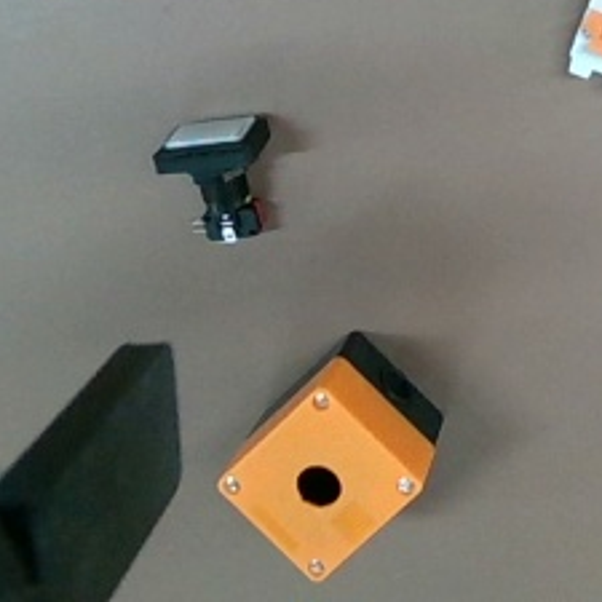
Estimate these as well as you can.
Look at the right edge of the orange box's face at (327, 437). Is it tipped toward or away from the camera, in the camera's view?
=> Toward.
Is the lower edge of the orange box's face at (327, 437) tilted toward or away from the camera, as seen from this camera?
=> Away.
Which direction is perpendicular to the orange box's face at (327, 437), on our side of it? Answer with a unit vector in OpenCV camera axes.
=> x=-0.30, y=0.37, z=-0.88
